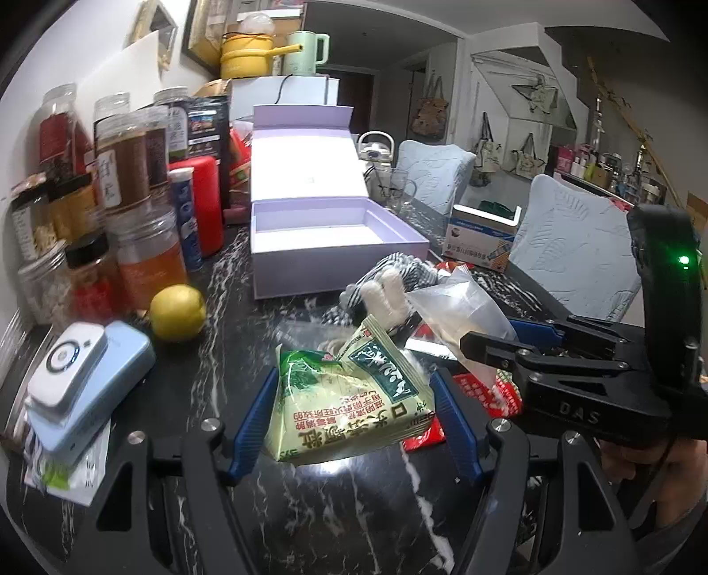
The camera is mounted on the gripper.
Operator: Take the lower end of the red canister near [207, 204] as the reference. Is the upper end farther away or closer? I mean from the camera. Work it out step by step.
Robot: Ends: upper [205, 155]; lower [213, 254]
Axis, lower to upper (right, down, forward): [0.08, -0.86, -0.50]
Result: Closer.
